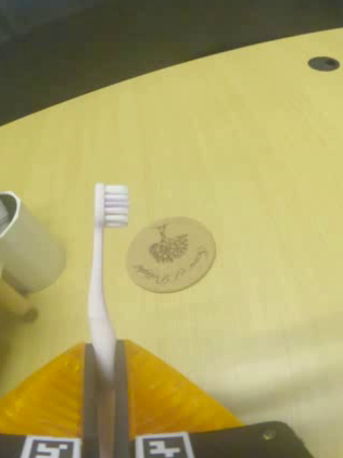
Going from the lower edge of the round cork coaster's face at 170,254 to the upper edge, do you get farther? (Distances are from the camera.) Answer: yep
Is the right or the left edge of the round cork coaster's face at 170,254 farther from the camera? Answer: the left edge
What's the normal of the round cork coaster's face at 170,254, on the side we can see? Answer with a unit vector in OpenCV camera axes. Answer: [-0.22, -0.57, -0.79]
